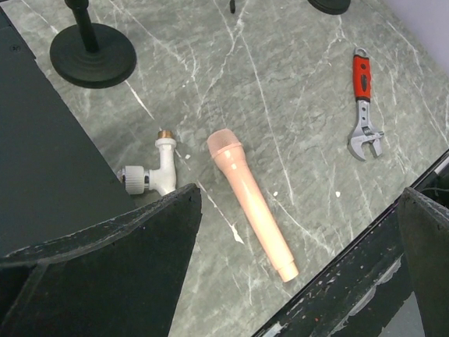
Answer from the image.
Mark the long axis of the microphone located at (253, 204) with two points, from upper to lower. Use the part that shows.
(215, 131) and (292, 279)
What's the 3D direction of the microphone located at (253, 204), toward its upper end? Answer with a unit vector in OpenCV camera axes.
(-0.44, -0.88, 0.17)
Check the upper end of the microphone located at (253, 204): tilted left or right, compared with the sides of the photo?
Left.
